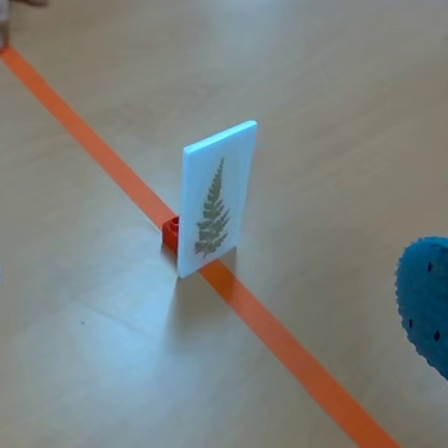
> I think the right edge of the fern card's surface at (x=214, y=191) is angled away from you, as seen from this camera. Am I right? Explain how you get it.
Normal (right, down, forward): [0.69, 0.54, -0.48]
Result: yep
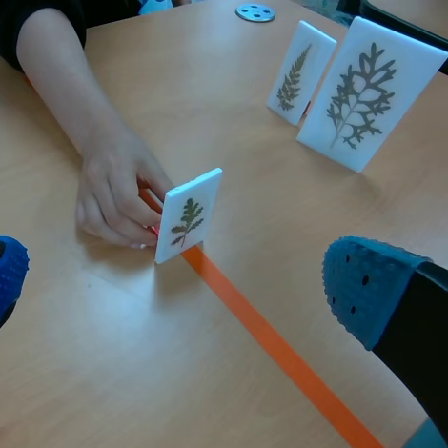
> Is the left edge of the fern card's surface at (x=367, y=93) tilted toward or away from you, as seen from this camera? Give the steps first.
Normal (right, down, forward): [-0.57, 0.52, -0.64]
Result: away from me
